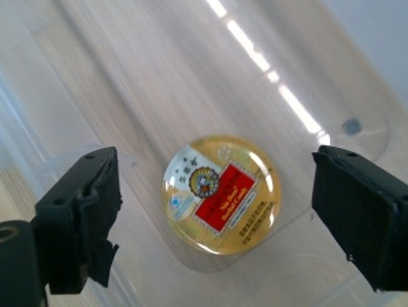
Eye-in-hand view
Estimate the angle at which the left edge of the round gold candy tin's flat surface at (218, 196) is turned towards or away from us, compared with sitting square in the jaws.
Away by 3°
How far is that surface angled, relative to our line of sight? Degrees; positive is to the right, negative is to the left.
3
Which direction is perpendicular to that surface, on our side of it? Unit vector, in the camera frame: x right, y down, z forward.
x=0.00, y=-0.10, z=-1.00
